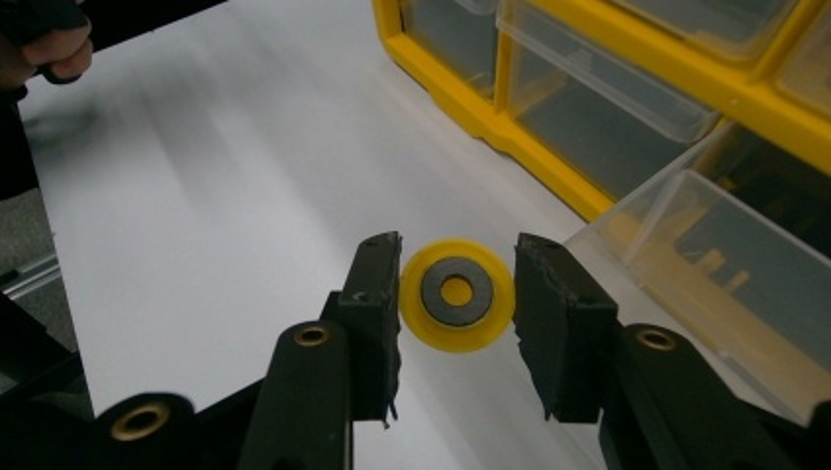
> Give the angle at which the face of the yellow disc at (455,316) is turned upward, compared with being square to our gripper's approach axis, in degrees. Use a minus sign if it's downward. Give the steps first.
Normal (right, down, forward): x=0.02, y=-0.21, z=-0.98
Fingers: x=-0.01, y=-0.31, z=0.95
Result: 30
